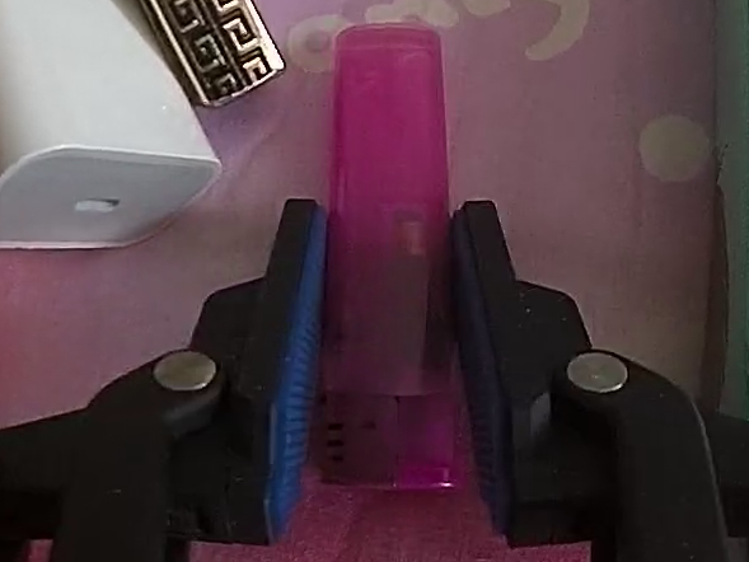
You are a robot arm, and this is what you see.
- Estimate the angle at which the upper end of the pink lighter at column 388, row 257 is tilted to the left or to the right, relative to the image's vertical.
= Right by 1 degree.
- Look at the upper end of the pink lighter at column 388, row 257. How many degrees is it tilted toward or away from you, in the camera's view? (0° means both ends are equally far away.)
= Away by 20 degrees.
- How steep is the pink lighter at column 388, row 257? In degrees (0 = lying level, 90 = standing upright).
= 0 degrees.
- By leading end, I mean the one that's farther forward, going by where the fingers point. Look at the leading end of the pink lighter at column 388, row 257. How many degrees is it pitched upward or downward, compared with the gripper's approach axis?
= Up by 40 degrees.
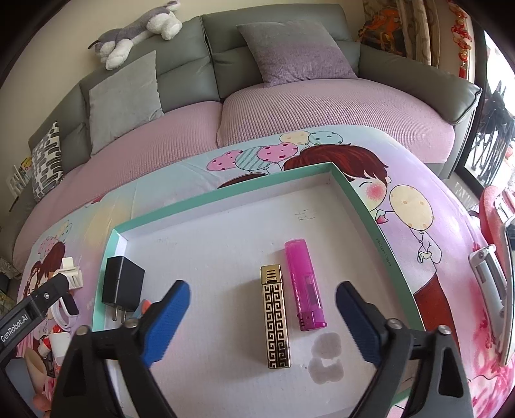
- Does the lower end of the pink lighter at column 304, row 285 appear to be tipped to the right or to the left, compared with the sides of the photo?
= Right.
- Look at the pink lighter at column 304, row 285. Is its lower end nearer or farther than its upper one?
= Nearer.
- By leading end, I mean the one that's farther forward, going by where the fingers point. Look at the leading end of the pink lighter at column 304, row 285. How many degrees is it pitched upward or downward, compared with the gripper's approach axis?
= Up by 37 degrees.
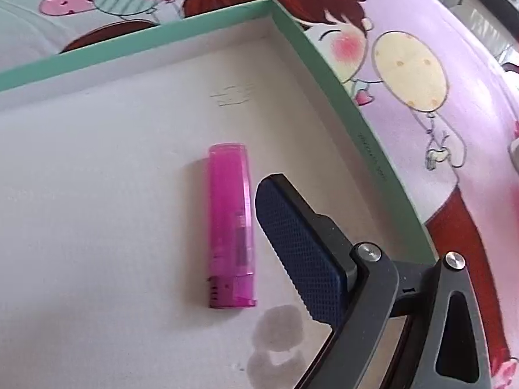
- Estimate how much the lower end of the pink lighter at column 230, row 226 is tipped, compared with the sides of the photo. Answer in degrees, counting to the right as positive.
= 1
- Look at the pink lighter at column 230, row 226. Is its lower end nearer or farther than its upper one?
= Nearer.
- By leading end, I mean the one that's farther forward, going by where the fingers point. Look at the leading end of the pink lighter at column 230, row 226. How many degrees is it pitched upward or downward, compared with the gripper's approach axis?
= Up by 34 degrees.
